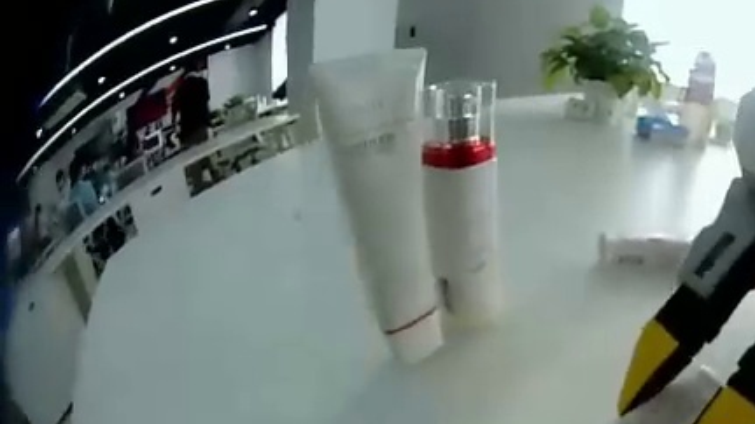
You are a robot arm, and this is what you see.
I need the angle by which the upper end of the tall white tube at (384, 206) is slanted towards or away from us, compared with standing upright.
Away from us by 2°.
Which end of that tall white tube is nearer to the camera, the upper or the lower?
The upper end.
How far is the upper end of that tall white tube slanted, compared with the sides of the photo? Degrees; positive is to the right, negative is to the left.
-10
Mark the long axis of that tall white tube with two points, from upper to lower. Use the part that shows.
(367, 51) and (423, 358)
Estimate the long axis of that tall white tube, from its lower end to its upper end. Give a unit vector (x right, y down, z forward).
[-0.22, -0.92, -0.33]
